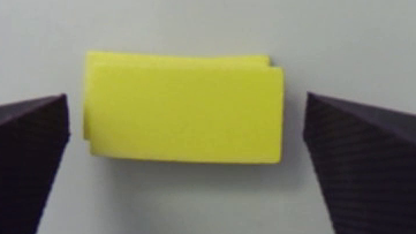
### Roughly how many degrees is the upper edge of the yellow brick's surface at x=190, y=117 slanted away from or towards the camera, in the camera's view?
9 degrees towards the camera

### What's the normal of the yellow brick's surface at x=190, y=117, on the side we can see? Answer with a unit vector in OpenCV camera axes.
(0.02, 0.15, -0.99)

